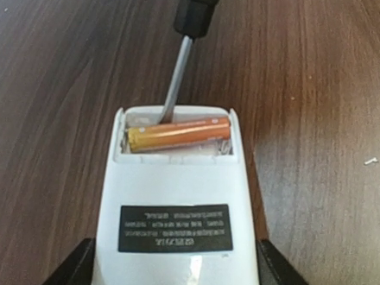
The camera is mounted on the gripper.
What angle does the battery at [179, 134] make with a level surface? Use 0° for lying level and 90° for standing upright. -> 23°
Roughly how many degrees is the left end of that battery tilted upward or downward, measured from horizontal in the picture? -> downward by 8°
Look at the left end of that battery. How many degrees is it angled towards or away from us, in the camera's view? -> towards us by 4°
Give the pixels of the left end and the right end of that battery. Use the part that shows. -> [128, 140] and [230, 127]
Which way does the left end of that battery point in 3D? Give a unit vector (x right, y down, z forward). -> x=-0.99, y=0.14, z=-0.10
